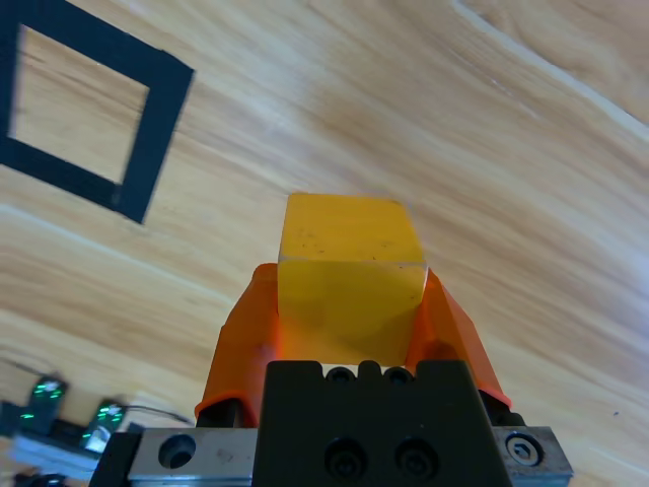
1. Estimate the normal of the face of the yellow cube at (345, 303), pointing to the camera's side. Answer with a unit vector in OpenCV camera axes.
(0.02, 0.49, -0.87)
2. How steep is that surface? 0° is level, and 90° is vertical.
3°
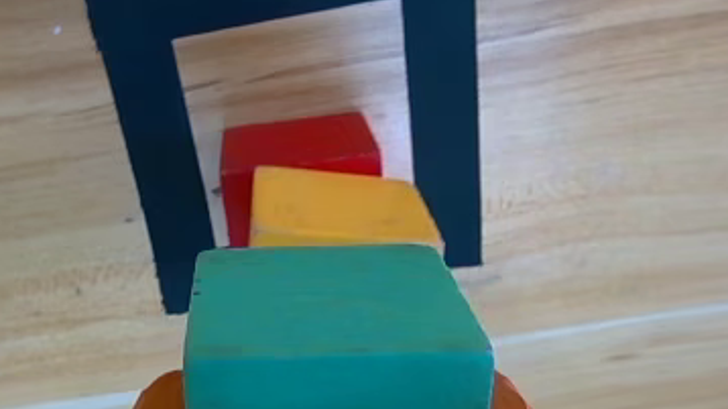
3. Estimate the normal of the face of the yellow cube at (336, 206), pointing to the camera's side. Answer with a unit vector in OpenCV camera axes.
(0.13, -0.91, -0.40)
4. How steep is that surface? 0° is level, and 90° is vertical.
86°
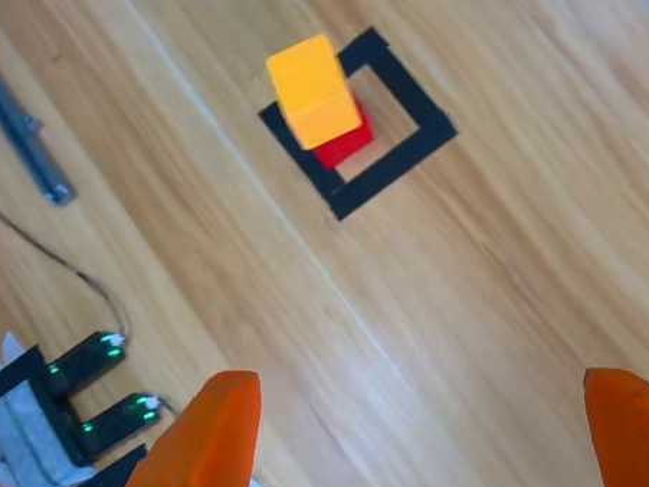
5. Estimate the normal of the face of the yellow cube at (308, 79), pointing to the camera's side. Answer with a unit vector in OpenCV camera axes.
(-0.25, -0.28, -0.93)
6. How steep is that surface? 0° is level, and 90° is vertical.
1°
